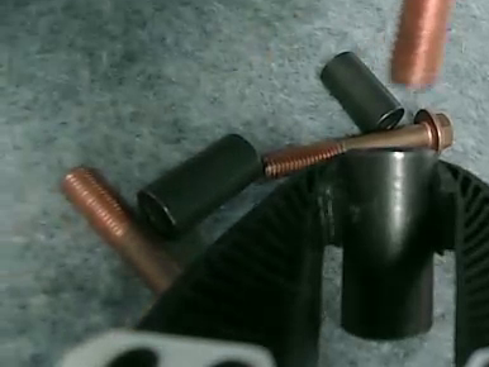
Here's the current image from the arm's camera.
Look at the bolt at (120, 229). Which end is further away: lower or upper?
Upper.
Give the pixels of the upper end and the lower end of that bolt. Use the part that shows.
(69, 171) and (171, 284)
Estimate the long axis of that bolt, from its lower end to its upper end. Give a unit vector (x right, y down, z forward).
(-0.66, -0.66, 0.35)
